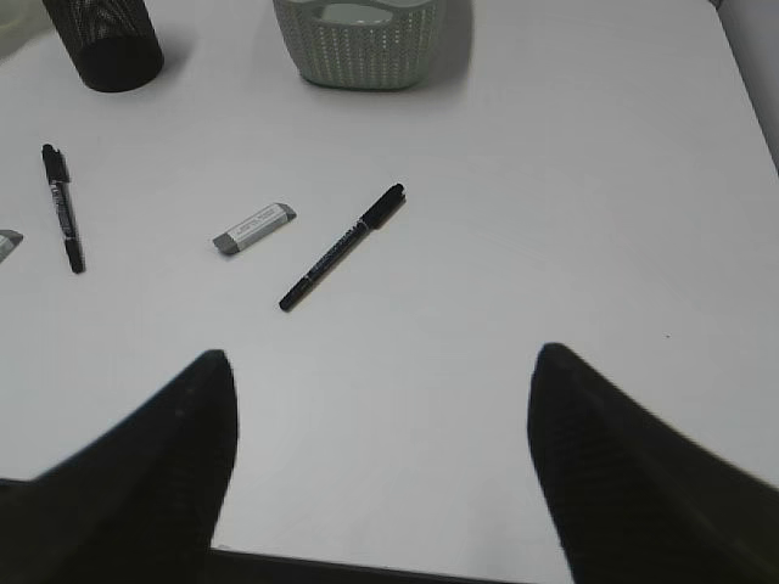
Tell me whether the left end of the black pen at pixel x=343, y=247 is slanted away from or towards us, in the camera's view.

Towards

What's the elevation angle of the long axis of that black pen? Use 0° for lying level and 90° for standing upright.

0°

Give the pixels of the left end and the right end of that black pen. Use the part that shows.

x=281, y=307 and x=404, y=188

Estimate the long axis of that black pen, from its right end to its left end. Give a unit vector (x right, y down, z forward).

[-0.62, 0.66, -0.42]

